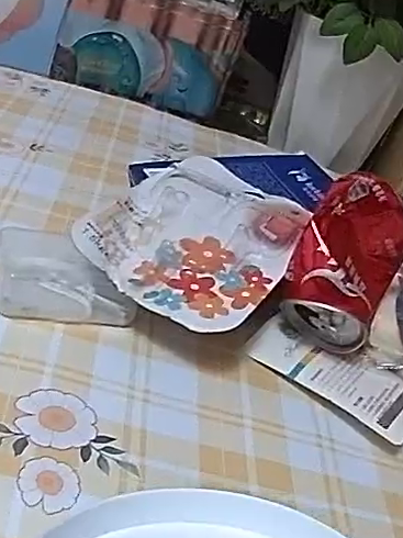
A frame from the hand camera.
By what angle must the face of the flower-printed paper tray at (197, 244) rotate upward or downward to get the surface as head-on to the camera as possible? Turn it 51 degrees downward
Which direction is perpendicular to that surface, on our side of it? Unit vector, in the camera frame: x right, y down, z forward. (0.23, -0.73, -0.64)
